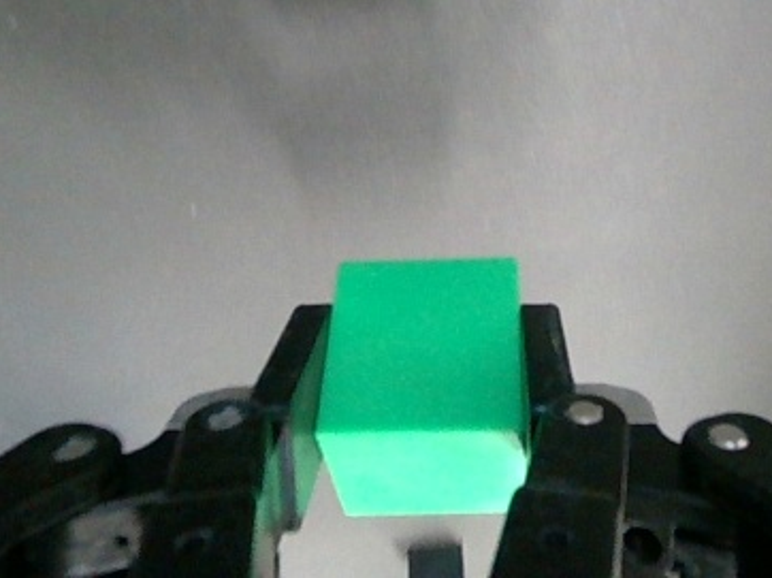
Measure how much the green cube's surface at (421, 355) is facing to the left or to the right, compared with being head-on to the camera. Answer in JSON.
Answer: {"direction": "left", "degrees": 6}
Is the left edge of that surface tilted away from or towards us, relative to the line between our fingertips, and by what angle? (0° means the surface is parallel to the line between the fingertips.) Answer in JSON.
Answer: {"direction": "away", "degrees": 1}
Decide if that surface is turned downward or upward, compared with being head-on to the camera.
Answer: up
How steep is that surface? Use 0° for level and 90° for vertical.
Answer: 84°
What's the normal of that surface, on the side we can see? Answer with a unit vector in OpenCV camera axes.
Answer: (-0.12, -0.57, -0.81)
